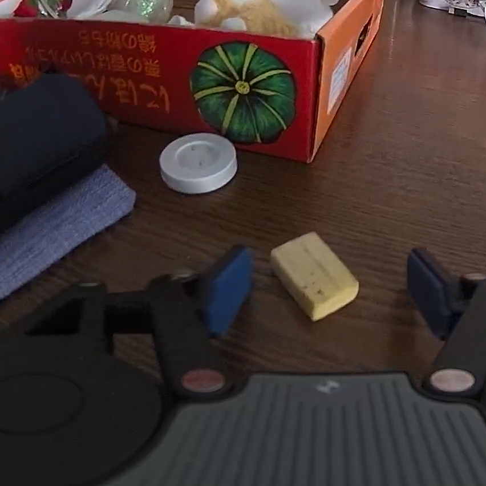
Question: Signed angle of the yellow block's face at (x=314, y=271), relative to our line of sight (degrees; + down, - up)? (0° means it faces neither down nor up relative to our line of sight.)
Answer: -35

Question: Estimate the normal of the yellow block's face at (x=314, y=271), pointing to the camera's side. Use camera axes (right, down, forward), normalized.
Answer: [-0.11, -0.63, -0.77]

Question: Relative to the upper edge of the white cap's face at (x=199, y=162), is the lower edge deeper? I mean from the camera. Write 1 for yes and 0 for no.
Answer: 0

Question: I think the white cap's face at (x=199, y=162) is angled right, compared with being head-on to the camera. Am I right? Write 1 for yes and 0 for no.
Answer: 0

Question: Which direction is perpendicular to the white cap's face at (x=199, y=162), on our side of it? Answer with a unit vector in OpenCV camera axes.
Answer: [-0.10, -0.62, -0.78]

